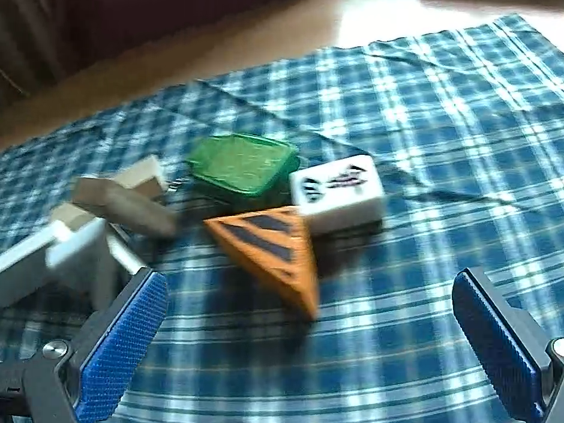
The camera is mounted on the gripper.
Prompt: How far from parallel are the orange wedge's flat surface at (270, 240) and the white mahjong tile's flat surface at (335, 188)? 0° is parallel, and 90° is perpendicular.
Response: 2 degrees.

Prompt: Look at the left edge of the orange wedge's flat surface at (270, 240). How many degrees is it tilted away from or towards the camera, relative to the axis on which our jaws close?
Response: Away from the camera by 12 degrees.

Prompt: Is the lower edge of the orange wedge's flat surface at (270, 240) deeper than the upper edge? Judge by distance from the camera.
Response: No.

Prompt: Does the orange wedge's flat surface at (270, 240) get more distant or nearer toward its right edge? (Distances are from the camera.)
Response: Nearer.

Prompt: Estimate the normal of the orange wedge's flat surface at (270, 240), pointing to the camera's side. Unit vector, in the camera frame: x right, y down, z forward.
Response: (-0.26, -0.60, -0.76)

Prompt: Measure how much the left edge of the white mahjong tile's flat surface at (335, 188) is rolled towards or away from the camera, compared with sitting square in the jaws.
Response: Away from the camera by 12 degrees.

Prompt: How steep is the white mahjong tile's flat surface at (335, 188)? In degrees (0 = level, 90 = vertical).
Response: 1 degree.

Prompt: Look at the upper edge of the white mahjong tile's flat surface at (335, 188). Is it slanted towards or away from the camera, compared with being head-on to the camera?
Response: Away from the camera.

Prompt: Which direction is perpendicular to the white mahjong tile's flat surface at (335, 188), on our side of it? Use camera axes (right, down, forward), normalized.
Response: (-0.27, -0.58, -0.77)

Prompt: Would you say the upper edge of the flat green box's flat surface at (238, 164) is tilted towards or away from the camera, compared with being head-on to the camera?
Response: Away from the camera.

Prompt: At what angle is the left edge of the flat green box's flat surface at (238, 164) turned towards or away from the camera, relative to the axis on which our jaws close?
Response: Away from the camera by 14 degrees.

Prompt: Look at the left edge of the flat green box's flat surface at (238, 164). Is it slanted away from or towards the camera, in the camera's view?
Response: Away from the camera.

